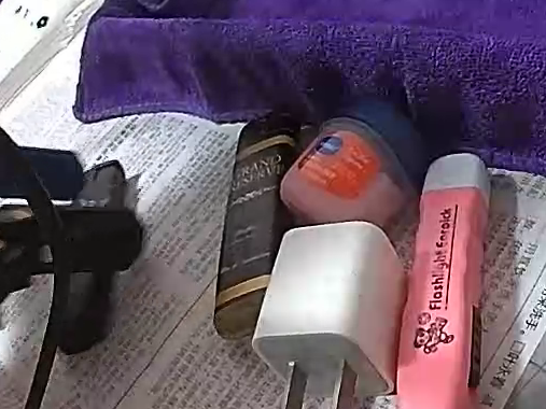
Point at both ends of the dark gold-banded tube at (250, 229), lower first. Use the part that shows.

(237, 340) and (271, 120)

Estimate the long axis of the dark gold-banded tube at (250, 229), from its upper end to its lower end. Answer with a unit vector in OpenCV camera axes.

[-0.11, 0.68, -0.72]

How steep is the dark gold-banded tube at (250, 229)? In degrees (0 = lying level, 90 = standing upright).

1°

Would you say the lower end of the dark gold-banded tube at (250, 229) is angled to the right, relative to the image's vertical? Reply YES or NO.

NO

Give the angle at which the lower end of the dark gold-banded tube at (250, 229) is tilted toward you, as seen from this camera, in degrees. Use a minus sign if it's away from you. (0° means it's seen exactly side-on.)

45

